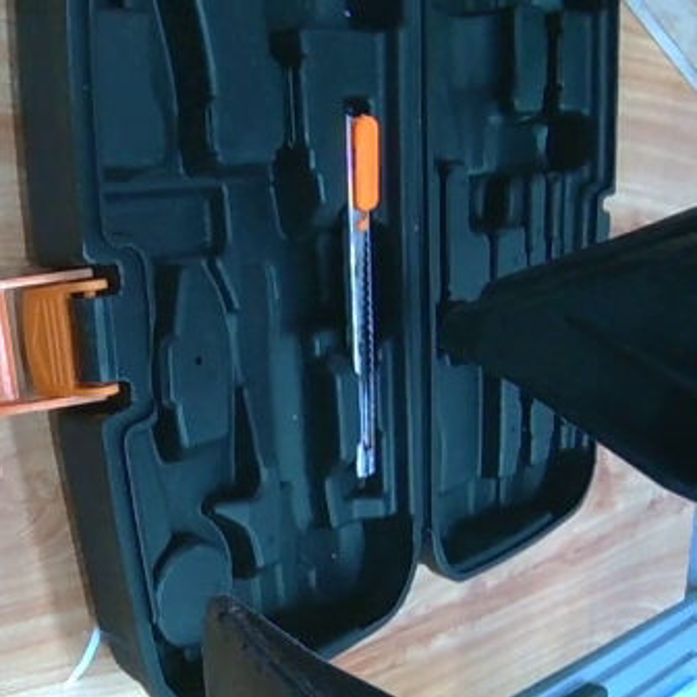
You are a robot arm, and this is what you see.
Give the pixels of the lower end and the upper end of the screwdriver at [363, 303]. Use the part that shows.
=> [368, 480] and [357, 111]
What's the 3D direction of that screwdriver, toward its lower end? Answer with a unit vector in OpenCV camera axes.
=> (0.06, 0.98, 0.18)
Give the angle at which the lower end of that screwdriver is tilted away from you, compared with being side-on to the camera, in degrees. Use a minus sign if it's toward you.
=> 8
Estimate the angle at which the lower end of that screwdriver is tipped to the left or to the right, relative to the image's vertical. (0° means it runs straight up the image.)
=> 2° to the right
